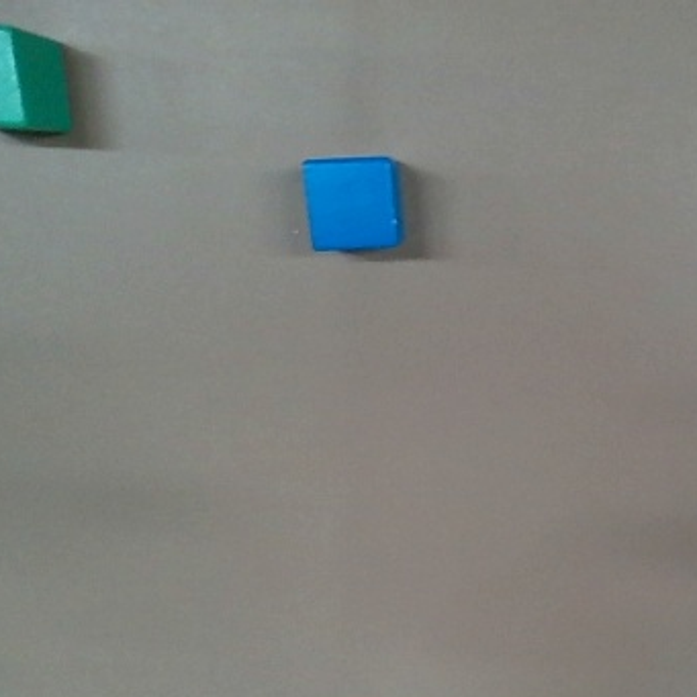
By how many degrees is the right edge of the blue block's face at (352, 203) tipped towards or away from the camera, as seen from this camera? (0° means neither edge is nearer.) 11° towards the camera
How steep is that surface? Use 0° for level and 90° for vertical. 3°
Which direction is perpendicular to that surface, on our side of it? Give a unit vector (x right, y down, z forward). (-0.19, 0.25, -0.95)
